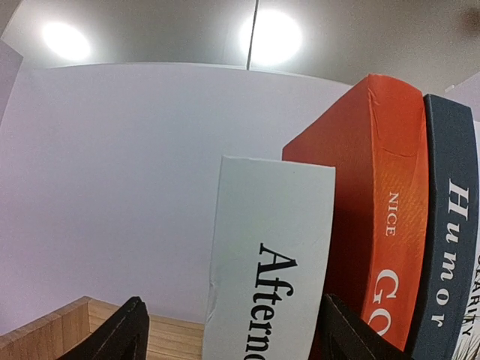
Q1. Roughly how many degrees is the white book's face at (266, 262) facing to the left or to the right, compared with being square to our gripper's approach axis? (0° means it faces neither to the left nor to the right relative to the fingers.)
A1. 1 degree to the left

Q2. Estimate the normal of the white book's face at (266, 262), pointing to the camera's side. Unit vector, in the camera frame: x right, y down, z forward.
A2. (0.02, -0.09, -1.00)

